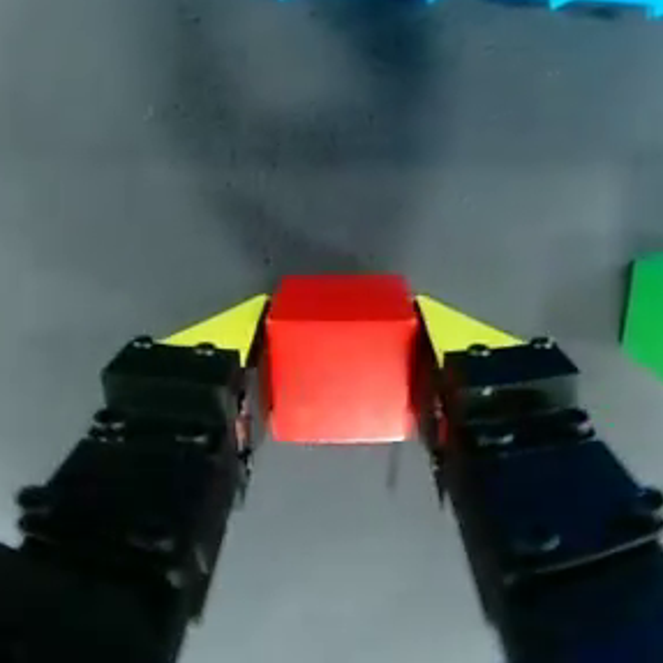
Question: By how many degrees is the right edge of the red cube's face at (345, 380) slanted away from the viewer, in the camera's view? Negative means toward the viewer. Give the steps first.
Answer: Normal (right, down, forward): x=-0.14, y=0.29, z=-0.95
Result: -7

